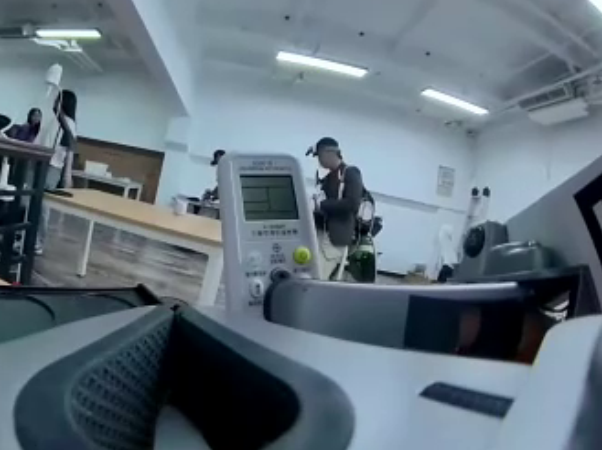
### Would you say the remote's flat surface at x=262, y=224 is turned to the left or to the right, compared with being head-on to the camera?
Right

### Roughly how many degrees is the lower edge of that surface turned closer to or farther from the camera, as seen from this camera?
12 degrees closer

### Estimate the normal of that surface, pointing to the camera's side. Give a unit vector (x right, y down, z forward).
x=0.42, y=-0.20, z=-0.88

